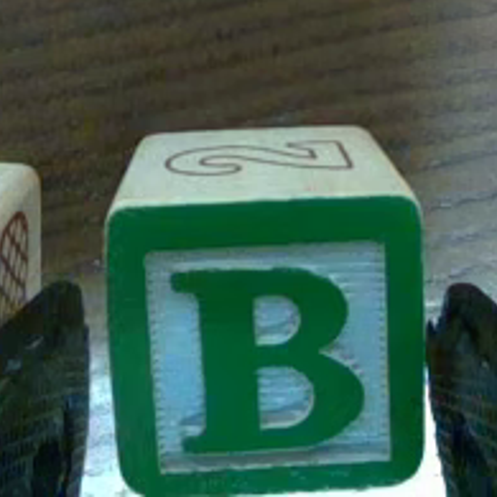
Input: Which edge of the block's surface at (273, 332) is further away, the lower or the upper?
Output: Lower.
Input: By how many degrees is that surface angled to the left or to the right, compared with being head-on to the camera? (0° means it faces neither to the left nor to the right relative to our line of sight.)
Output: Right by 4 deg.
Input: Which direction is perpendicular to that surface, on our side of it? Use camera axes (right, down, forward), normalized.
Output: (0.03, 0.26, -0.96)
